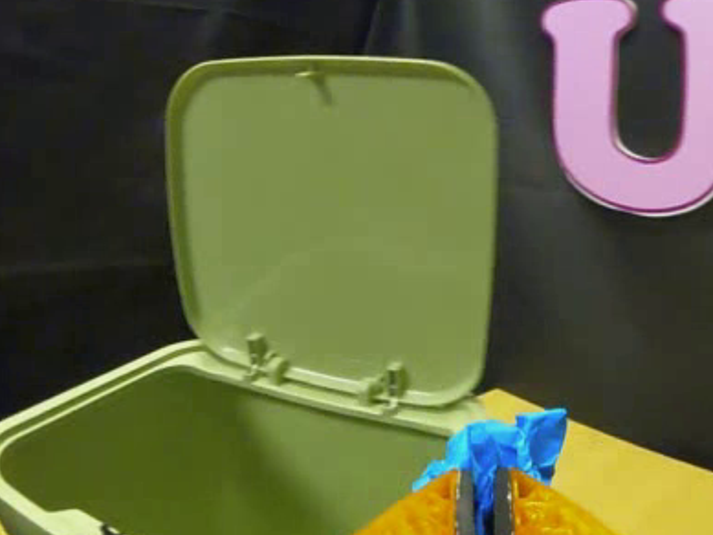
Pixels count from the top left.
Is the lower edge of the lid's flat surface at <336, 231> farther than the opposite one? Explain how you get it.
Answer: Normal (right, down, forward): (-0.45, 0.29, -0.84)
Result: Yes
